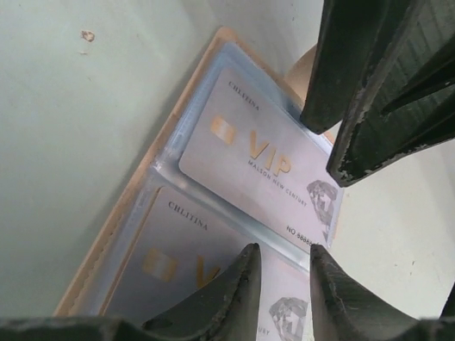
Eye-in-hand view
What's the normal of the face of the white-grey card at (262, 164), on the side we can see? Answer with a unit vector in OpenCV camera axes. x=0.58, y=-0.22, z=-0.79
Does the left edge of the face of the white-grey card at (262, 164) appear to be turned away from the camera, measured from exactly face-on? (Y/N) N
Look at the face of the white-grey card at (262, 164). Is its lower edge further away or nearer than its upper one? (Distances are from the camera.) Nearer.
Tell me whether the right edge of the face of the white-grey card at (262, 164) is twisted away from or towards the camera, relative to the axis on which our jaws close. Away.
